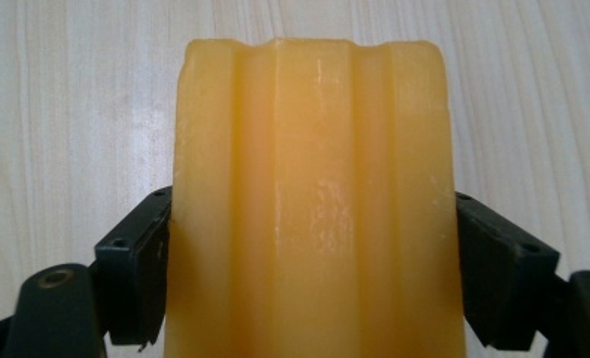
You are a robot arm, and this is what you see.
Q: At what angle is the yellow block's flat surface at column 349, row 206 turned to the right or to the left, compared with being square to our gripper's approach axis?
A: 5° right.
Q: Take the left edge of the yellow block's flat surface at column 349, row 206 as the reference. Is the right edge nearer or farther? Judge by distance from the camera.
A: Farther.
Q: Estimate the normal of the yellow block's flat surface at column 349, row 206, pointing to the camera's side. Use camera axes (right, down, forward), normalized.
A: (0.14, -0.12, -0.98)
